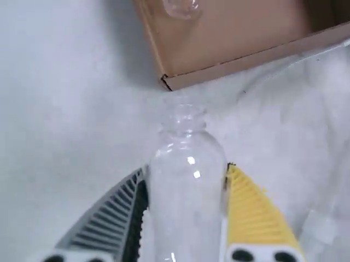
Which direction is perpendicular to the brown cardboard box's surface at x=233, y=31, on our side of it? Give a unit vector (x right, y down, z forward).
(-0.06, -0.01, -1.00)

